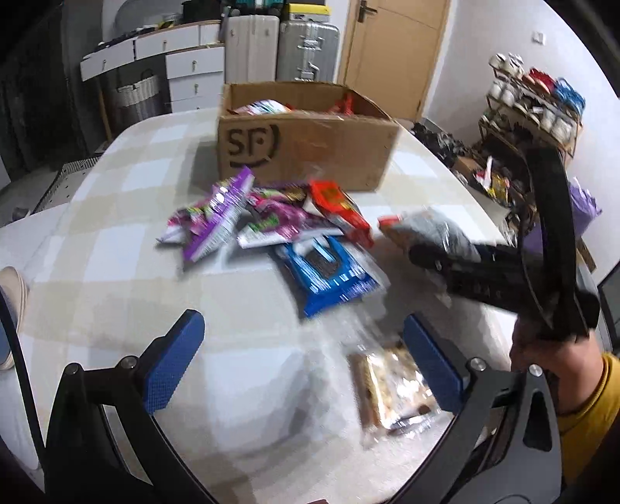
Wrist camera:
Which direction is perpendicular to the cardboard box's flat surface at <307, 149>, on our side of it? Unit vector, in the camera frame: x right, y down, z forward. (0.24, 0.78, -0.59)
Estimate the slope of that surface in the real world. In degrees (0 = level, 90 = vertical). 90°
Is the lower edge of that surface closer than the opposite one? no
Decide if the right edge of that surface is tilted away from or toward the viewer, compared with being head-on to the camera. away
